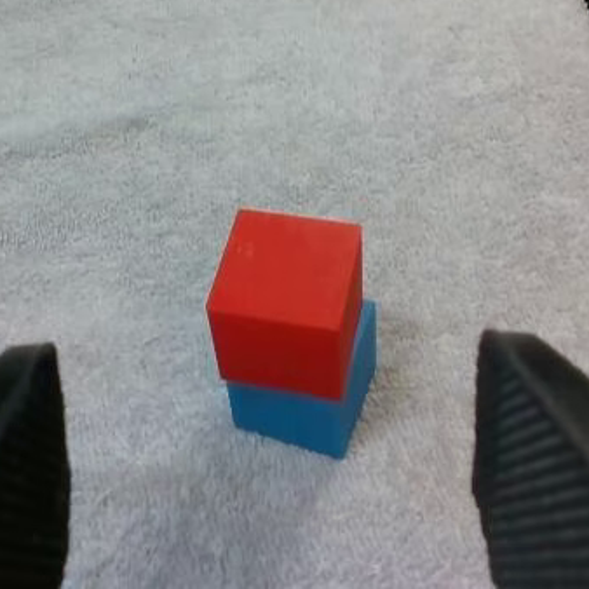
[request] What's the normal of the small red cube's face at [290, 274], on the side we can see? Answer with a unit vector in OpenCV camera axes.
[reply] [-0.04, -0.60, -0.80]
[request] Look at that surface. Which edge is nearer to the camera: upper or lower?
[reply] lower
